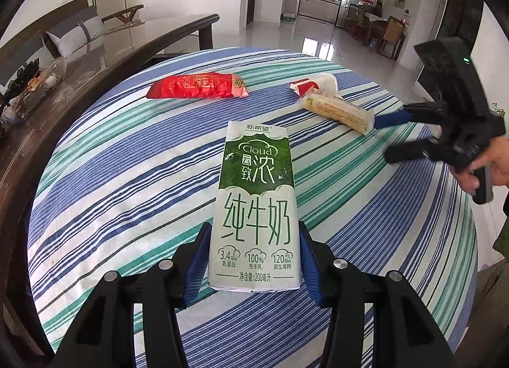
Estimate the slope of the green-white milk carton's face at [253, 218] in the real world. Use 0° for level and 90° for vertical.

6 deg.

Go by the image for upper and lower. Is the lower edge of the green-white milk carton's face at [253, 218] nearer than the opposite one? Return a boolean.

True

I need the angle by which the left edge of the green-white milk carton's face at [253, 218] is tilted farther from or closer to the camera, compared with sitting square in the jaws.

10 deg closer.

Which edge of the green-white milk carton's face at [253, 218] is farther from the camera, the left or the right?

Right.

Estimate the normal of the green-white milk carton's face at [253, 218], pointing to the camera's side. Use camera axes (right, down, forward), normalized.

(0.18, -0.51, -0.84)

